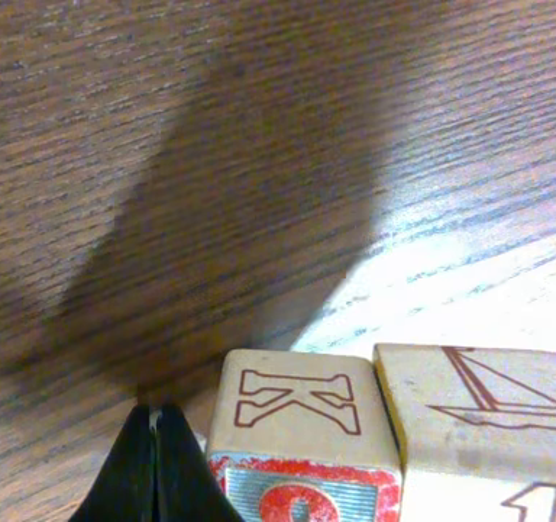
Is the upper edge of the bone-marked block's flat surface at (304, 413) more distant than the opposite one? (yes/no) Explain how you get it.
Normal (right, down, forward): (0.07, -0.91, -0.41)
Result: Yes.
